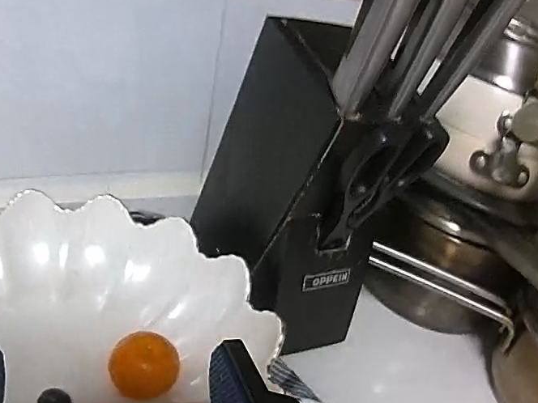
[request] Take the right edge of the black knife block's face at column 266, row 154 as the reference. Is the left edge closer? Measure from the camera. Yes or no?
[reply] No
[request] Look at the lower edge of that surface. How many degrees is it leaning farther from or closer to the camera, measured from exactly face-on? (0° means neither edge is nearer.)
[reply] 0°
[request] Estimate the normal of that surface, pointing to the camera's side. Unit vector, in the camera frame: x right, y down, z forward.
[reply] (-0.86, 0.04, -0.50)
